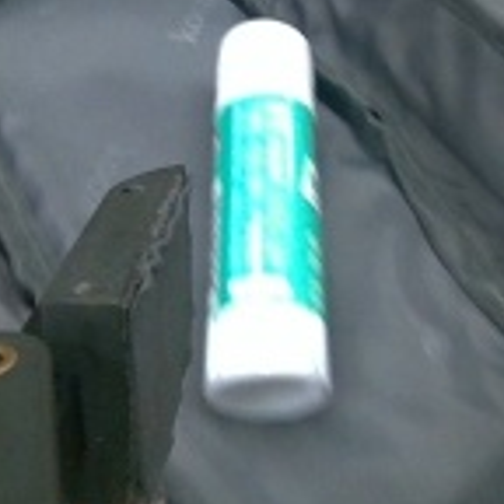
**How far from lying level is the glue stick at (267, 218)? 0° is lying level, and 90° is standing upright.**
1 degree

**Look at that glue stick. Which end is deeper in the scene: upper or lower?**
the upper end

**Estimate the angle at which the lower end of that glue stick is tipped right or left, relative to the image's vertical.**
0 degrees

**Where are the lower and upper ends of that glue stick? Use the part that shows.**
(267, 418) and (267, 22)

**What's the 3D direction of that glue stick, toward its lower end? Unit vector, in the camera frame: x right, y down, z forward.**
[-0.01, 0.87, -0.50]

